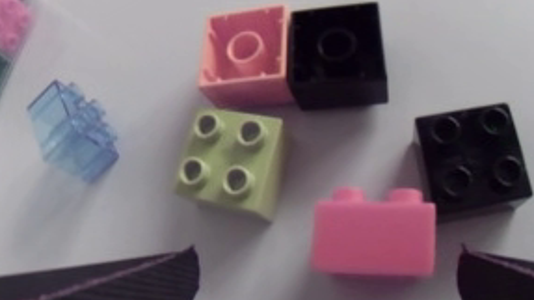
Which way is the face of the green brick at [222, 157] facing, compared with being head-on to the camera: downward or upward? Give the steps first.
Normal (right, down, forward): (-0.27, -0.33, -0.90)
Result: Upward
